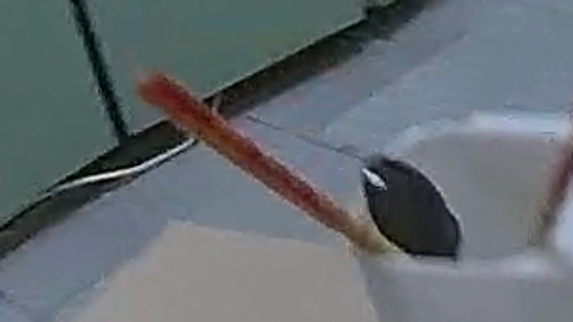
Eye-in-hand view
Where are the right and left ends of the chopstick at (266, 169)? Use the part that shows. (393, 257) and (141, 79)
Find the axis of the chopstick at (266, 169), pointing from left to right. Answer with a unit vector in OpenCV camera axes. (0.69, 0.49, 0.53)
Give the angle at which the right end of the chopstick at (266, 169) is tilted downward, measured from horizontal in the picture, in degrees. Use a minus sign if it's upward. 35
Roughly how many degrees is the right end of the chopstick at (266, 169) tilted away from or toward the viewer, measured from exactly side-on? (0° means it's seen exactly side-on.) Away from the viewer by 32 degrees.
